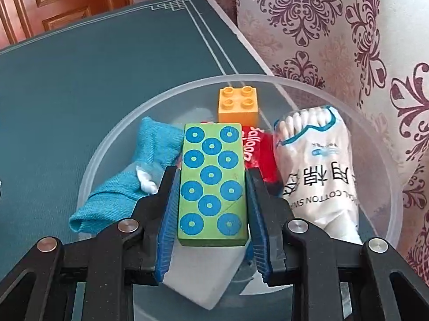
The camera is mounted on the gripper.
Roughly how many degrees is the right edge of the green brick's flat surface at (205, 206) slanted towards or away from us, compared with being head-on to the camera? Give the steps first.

Normal (right, down, forward): [-0.01, -0.40, -0.92]
Result: Towards us by 2 degrees

